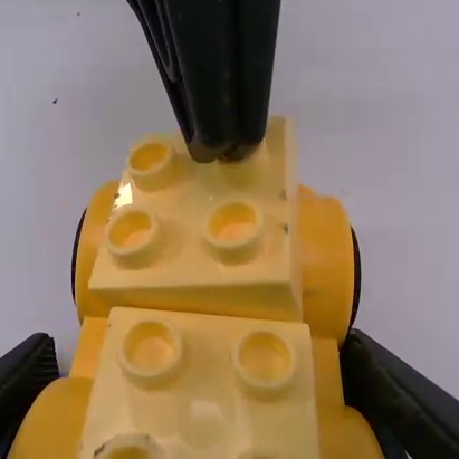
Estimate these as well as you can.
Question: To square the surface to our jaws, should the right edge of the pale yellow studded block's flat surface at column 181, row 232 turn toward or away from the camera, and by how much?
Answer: turn it away from the camera by 7 degrees

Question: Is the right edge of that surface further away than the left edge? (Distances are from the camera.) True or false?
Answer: false

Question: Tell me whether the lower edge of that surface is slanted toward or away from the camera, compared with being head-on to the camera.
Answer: toward

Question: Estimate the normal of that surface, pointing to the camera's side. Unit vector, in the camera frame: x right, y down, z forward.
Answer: [-0.07, -0.50, -0.86]

